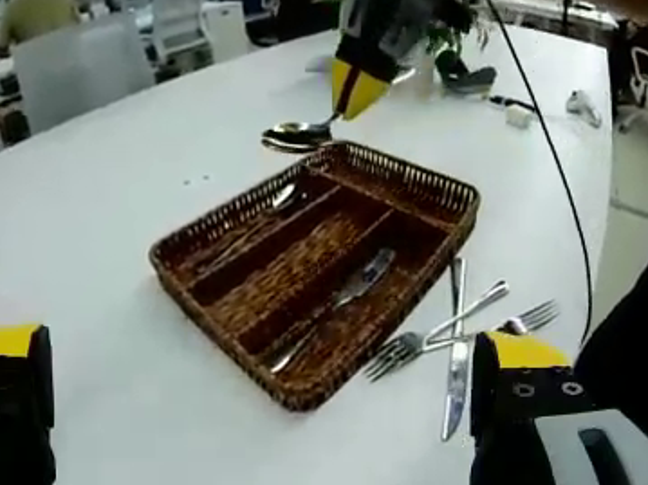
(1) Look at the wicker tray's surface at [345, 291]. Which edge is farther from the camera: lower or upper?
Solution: upper
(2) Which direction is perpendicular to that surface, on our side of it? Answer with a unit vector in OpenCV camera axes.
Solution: x=-0.02, y=-0.72, z=-0.69
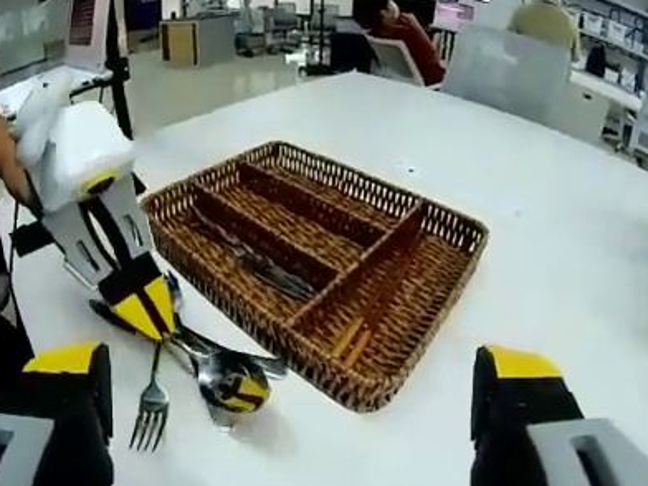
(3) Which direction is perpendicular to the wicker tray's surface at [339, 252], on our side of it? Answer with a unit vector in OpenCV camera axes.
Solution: x=0.06, y=-0.76, z=-0.65
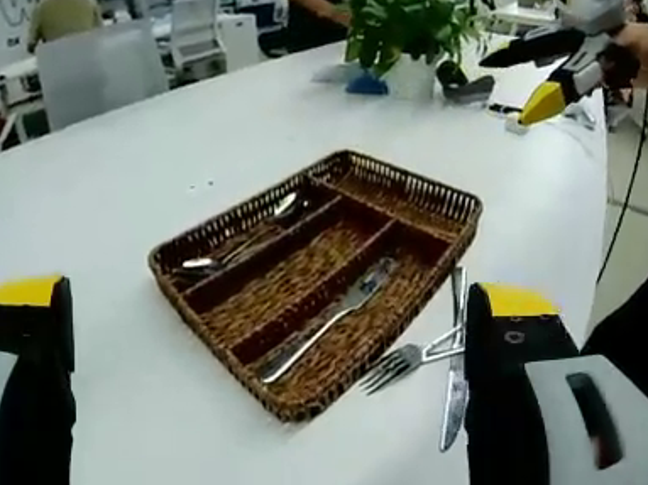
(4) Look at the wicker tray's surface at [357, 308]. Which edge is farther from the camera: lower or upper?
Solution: upper
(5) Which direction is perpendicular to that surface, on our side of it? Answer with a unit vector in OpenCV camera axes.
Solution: x=-0.02, y=-0.72, z=-0.69
